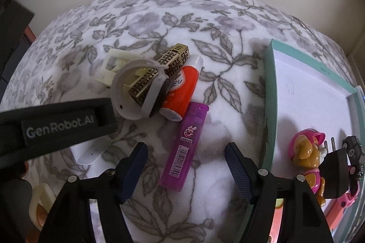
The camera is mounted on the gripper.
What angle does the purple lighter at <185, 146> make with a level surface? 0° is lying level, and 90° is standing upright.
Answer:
0 deg
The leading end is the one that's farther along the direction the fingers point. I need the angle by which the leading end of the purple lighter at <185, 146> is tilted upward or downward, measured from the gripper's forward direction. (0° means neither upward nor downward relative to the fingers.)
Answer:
up by 52 deg
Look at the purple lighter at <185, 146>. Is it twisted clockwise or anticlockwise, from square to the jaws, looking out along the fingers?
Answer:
clockwise
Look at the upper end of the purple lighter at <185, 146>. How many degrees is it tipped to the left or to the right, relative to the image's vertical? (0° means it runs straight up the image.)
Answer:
right by 19 deg
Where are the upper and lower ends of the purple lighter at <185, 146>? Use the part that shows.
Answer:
<200, 102> and <169, 189>
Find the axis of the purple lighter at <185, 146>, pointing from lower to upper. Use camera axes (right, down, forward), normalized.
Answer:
x=0.33, y=-0.90, z=0.27
